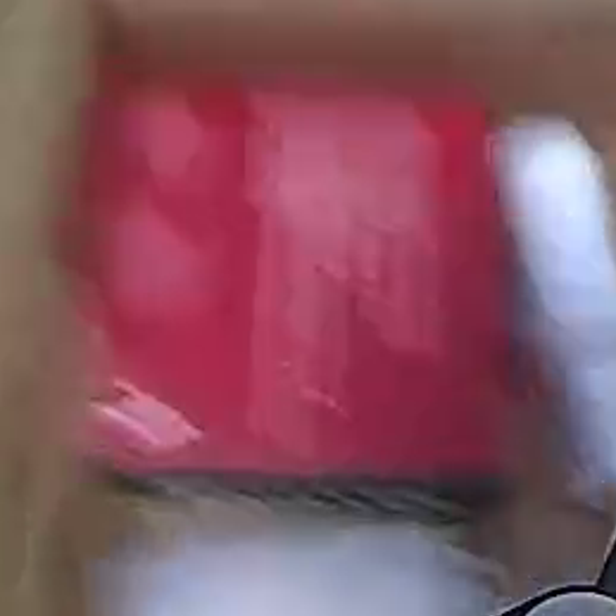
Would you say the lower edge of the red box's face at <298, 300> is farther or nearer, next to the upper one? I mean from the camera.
nearer
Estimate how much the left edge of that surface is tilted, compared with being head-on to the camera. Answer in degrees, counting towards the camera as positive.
-6
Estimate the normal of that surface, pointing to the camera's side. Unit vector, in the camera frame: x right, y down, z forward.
[-0.10, -0.41, -0.91]
